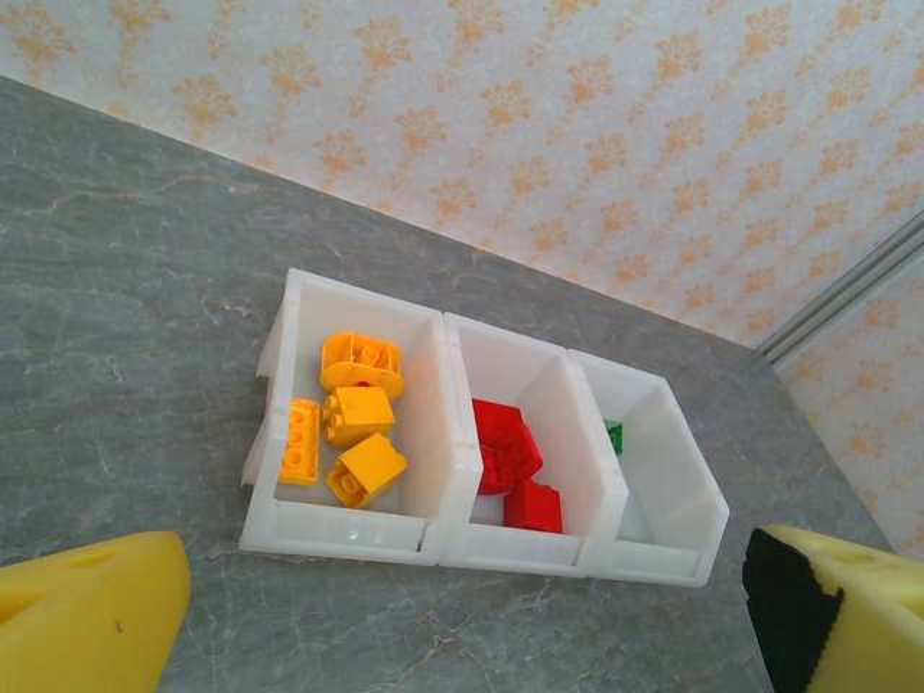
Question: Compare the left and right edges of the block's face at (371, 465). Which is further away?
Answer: right

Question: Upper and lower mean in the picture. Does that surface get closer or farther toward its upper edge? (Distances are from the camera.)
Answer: farther

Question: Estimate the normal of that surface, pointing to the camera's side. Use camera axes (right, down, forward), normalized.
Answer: (0.49, -0.63, -0.61)

